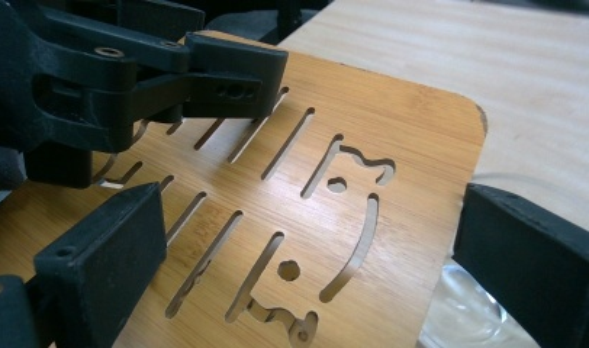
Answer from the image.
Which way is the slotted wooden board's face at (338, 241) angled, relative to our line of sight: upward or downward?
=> upward
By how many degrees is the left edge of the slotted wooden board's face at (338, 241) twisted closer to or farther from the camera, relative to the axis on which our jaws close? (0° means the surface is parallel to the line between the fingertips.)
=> farther from the camera by 9°
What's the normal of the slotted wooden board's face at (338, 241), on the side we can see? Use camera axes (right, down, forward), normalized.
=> x=-0.12, y=-0.46, z=-0.88
